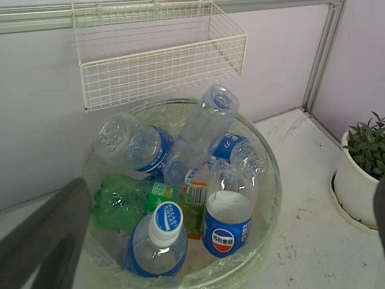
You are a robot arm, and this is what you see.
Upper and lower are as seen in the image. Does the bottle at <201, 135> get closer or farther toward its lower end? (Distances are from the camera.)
farther
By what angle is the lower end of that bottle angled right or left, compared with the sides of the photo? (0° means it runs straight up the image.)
left by 33 degrees
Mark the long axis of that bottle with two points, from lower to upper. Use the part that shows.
<169, 185> and <229, 91>
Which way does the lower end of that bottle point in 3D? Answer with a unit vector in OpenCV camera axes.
(-0.40, 0.58, 0.71)
